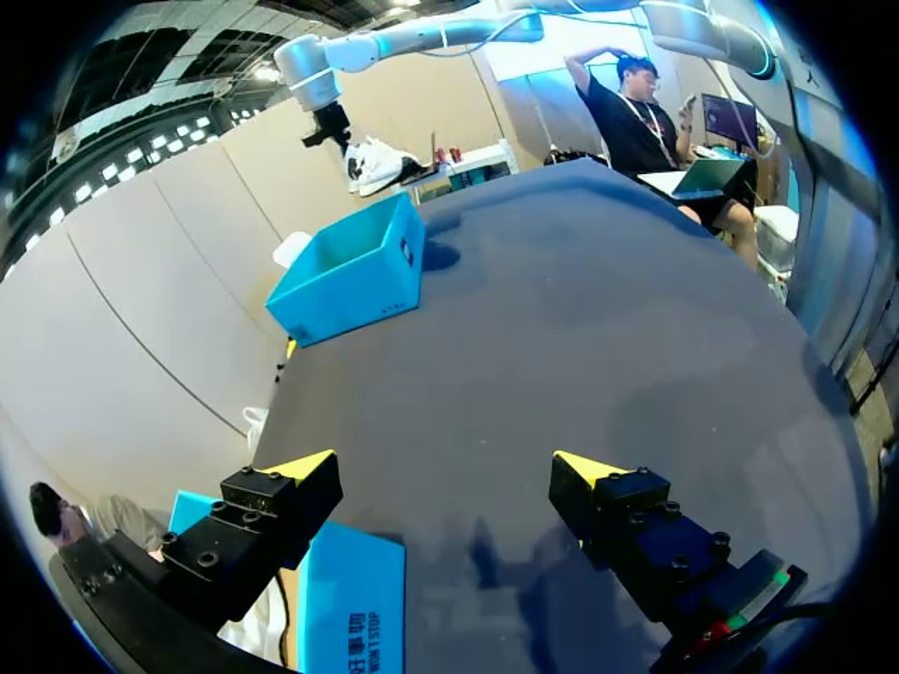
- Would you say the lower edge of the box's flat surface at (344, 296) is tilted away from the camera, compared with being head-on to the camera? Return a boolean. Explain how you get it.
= Normal (right, down, forward): (0.05, 0.71, -0.70)
Result: true
